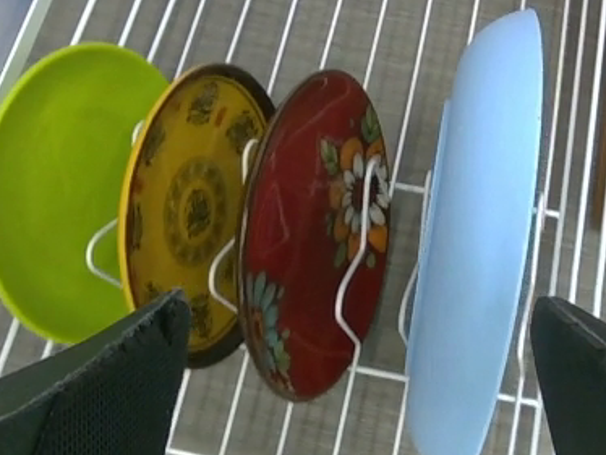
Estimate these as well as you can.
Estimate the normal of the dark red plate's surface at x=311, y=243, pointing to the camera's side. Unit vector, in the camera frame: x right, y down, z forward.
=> (0.85, 0.12, -0.51)
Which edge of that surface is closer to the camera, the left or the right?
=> the left edge
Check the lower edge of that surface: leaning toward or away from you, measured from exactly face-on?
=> away from me
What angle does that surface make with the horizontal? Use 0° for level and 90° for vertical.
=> 70°
